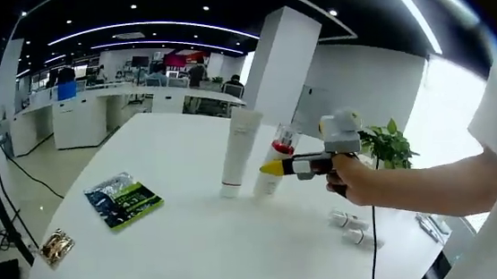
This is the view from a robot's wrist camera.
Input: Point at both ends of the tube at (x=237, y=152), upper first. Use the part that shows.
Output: (x=248, y=109) and (x=227, y=196)
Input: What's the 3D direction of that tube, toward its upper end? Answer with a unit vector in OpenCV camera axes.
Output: [0.23, -0.94, -0.24]
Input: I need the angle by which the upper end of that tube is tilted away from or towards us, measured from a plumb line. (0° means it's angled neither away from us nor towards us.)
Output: 2 deg away from us
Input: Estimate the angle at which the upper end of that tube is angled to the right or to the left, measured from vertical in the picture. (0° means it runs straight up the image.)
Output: 13 deg to the right
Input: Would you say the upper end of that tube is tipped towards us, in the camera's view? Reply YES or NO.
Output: YES
